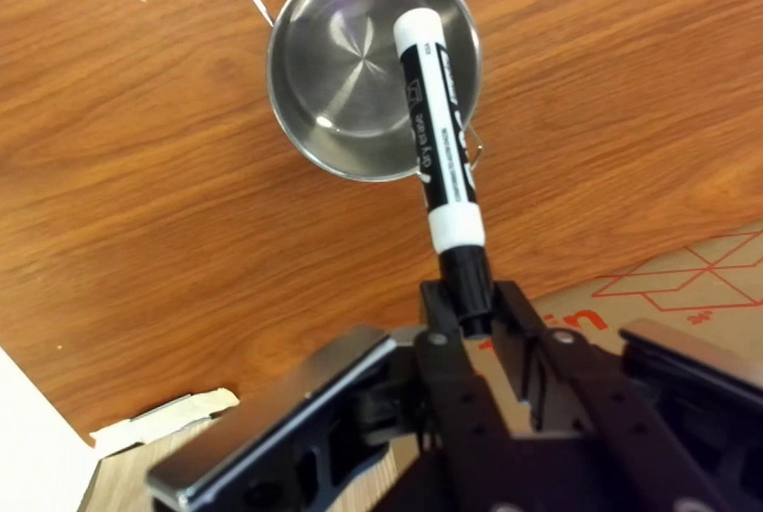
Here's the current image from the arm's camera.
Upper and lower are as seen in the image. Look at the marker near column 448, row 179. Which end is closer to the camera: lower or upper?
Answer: lower
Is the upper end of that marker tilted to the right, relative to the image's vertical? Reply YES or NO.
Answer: NO
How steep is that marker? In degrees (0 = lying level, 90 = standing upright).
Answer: 42 degrees
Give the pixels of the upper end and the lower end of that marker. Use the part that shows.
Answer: column 414, row 9 and column 479, row 336
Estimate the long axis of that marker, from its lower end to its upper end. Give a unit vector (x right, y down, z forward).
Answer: x=-0.15, y=-0.96, z=0.25
